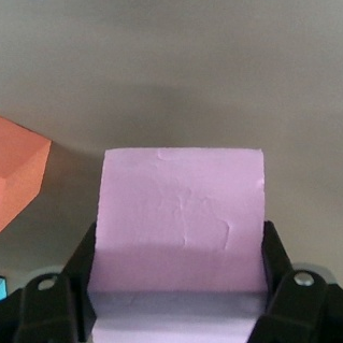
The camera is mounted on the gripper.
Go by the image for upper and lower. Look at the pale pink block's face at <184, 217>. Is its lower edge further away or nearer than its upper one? nearer
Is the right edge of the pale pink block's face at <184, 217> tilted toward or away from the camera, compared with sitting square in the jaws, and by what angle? 0°
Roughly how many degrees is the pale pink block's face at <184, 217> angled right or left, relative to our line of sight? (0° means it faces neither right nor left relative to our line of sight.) left by 3°
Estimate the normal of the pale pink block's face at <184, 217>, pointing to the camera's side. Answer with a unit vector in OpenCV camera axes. (-0.08, -0.34, -0.94)
